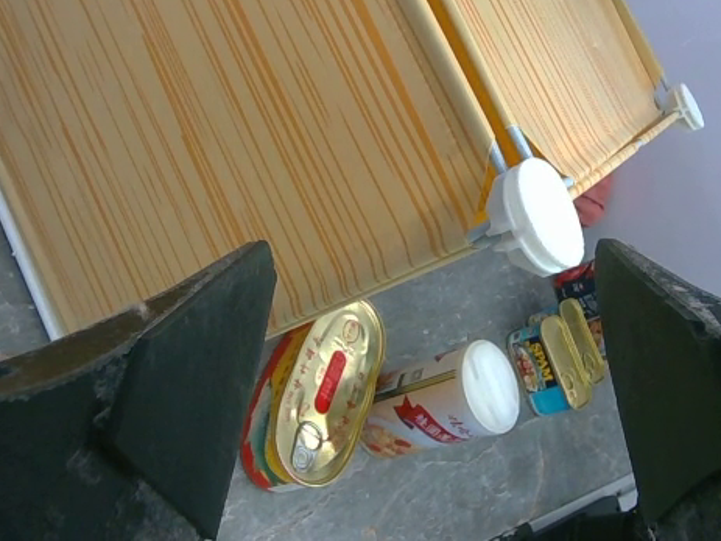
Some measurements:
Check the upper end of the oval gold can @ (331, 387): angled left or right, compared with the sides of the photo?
Right.
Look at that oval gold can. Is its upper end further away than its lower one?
Yep.
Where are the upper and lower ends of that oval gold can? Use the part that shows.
(360, 300) and (299, 483)
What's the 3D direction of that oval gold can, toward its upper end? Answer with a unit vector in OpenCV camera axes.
x=0.26, y=-0.76, z=0.60
